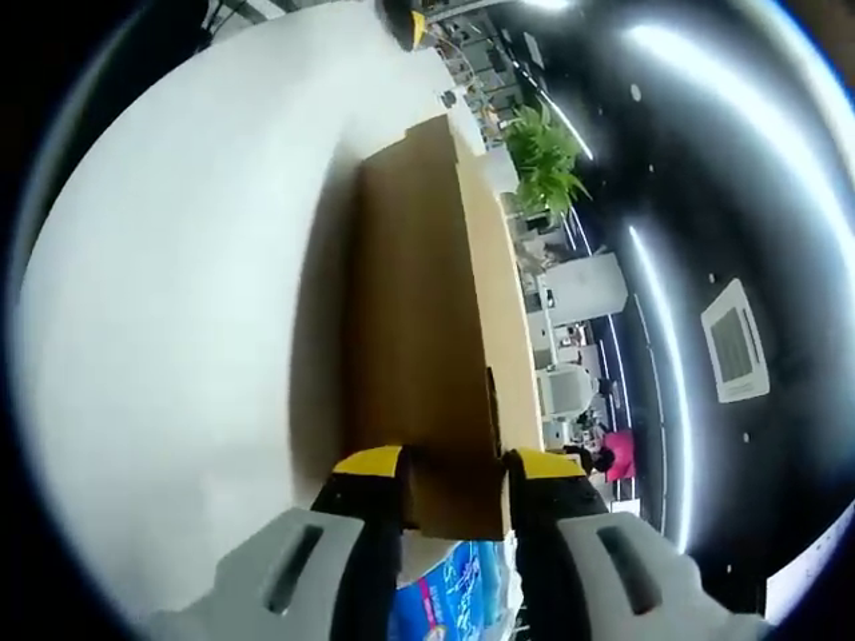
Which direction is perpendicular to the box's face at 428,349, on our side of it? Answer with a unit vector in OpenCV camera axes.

[-0.50, -0.30, -0.81]

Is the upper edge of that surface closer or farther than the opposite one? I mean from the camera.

Farther.

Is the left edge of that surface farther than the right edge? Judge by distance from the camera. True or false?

True.

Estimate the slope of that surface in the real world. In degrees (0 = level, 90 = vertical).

89 deg.

